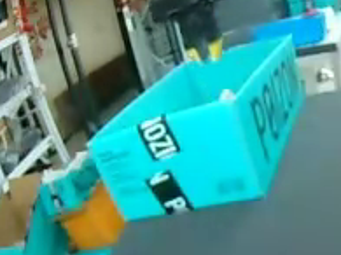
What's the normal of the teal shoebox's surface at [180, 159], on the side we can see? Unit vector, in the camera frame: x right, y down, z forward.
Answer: (-0.42, 0.43, -0.80)
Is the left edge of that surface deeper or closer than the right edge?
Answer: deeper
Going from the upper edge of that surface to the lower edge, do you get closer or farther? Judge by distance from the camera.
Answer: farther
